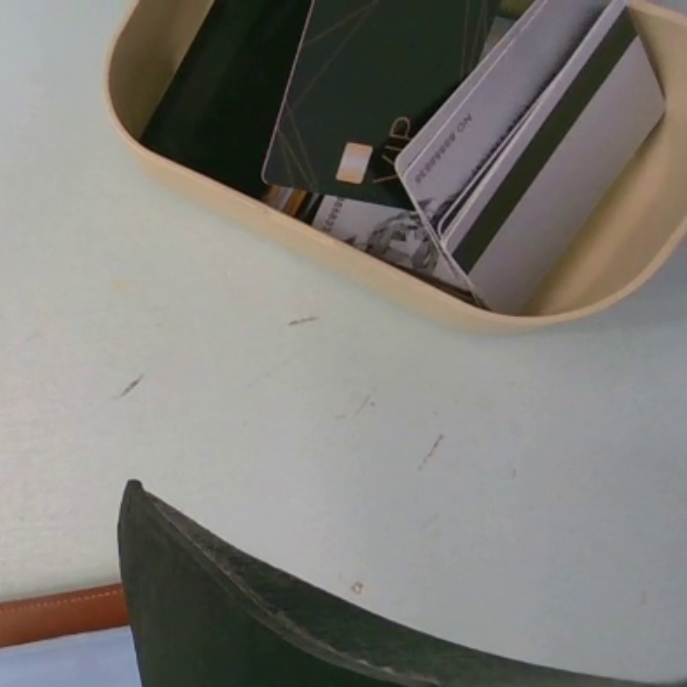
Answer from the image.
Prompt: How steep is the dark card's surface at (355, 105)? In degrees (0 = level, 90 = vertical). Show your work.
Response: Normal (right, down, forward): (-0.07, -0.14, -0.99)
Up: (0.12, -0.12, -0.99)
Result: 11°

